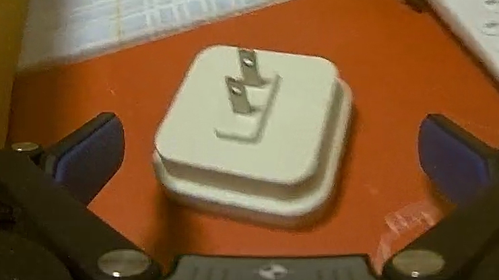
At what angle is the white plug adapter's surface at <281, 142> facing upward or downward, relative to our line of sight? 33° up.
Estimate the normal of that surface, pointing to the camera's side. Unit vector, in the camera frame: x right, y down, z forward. [-0.12, -0.55, -0.83]
